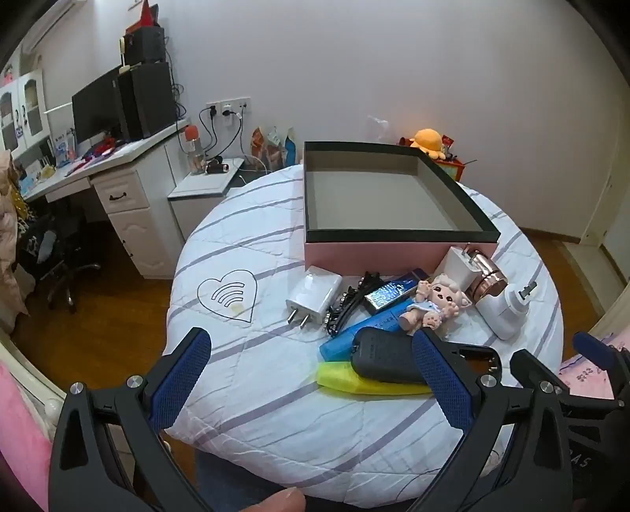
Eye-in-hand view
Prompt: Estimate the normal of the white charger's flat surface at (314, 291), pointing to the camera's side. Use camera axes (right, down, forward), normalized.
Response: [-0.05, -0.70, -0.72]

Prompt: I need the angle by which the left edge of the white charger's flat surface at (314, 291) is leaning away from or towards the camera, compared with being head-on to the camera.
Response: 4° away

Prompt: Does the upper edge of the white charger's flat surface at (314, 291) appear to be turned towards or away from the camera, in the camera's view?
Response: away

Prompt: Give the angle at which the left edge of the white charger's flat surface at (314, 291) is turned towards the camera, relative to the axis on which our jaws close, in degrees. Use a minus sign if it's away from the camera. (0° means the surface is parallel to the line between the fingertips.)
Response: -5

